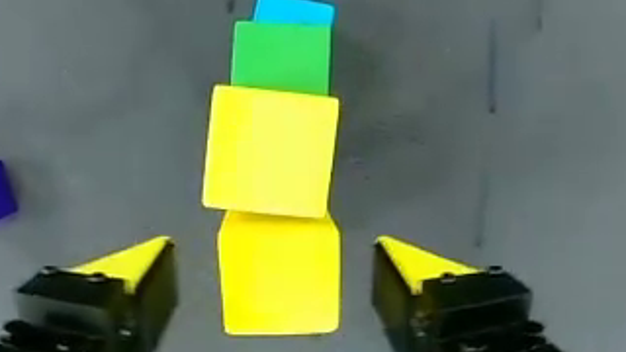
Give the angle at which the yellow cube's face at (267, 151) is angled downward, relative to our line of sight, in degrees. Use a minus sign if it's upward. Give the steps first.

Normal (right, down, forward): x=0.09, y=0.18, z=-0.98
Result: 7

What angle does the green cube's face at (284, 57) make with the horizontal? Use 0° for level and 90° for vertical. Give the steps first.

Normal (right, down, forward): x=0.11, y=0.20, z=-0.97
Up: x=0.10, y=0.18, z=-0.98
Result: 1 degree.

